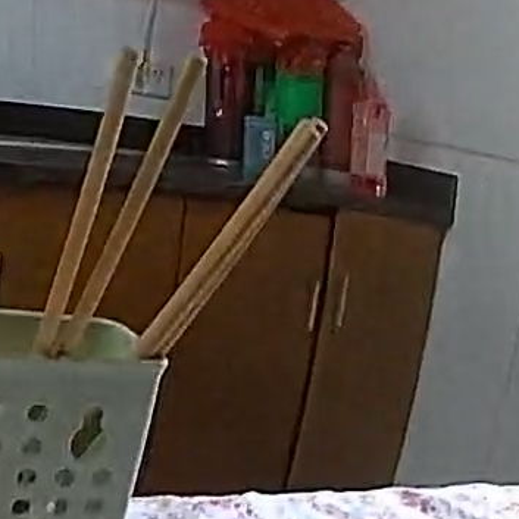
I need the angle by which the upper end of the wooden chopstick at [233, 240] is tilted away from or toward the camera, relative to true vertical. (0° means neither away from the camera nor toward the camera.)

5° toward

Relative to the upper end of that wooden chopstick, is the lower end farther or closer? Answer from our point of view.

farther

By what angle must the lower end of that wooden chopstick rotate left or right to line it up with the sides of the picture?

turn it 35° right

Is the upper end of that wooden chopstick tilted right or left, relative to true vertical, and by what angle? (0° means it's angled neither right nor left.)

28° right

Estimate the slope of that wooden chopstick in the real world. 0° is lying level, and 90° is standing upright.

62°

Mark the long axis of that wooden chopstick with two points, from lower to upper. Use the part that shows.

[144, 360] and [316, 117]

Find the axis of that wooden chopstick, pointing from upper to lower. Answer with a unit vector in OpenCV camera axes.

(-0.61, 0.77, 0.17)

